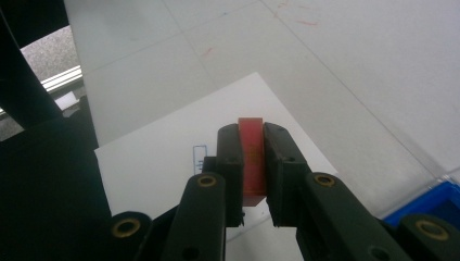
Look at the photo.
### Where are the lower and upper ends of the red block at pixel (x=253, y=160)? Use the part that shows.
(x=256, y=206) and (x=250, y=117)

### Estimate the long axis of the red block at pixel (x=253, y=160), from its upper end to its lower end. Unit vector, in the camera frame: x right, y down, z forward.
[0.01, 0.86, -0.51]

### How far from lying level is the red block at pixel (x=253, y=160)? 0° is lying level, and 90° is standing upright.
3°

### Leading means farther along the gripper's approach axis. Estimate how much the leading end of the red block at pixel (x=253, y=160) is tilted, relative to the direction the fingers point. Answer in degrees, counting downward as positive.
-41

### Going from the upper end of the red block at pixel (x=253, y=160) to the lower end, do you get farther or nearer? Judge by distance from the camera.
nearer

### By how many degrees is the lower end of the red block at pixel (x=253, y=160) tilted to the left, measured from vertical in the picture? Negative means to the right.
-4

